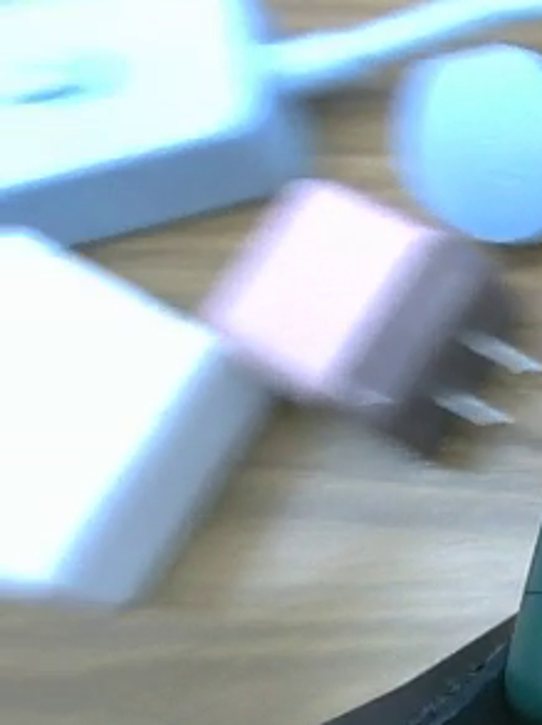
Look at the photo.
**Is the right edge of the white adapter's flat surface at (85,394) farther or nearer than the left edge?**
Nearer

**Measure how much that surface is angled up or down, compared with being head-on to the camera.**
21° up

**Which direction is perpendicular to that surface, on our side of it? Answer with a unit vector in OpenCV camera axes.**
[-0.44, -0.33, -0.84]

